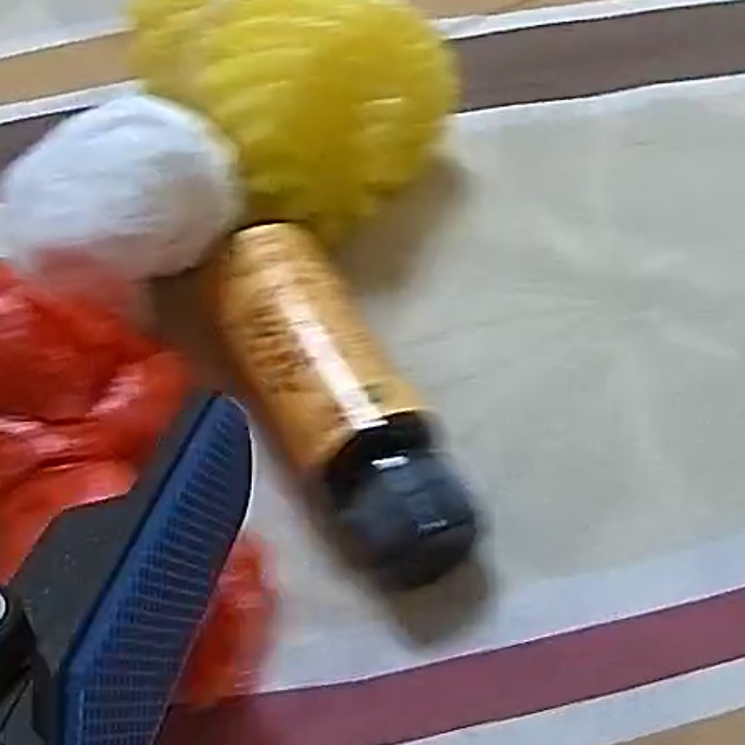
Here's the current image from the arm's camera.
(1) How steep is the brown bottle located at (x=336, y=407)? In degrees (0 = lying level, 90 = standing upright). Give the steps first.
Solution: Ends: upper (x=237, y=234); lower (x=441, y=576)
Axis, lower to upper (right, down, forward): (-0.47, -0.76, 0.45)
Up: (-0.13, -0.55, -0.82)
Result: 6 degrees.
